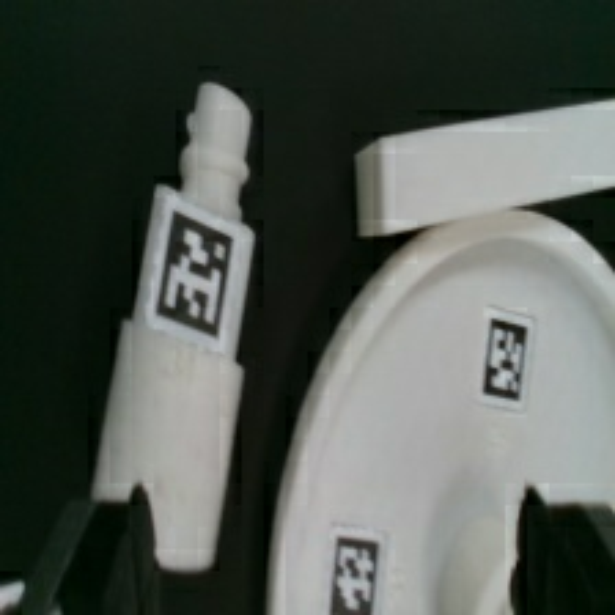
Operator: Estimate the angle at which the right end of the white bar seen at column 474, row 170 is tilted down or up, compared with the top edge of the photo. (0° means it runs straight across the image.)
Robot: Up by 12 degrees.
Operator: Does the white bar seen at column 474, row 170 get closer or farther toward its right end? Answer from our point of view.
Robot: Farther.
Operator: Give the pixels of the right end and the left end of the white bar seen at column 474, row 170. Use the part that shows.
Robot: column 614, row 141 and column 359, row 194
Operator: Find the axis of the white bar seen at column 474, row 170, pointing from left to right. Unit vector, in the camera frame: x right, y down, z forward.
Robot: (0.97, -0.14, 0.19)
